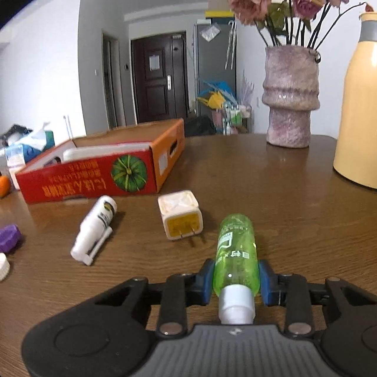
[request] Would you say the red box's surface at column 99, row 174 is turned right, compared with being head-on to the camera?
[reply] No.
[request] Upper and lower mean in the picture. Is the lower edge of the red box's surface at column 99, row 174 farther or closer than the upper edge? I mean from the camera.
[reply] Farther.
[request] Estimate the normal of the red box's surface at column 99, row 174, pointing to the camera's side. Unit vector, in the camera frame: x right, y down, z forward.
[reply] x=-0.14, y=0.51, z=-0.85
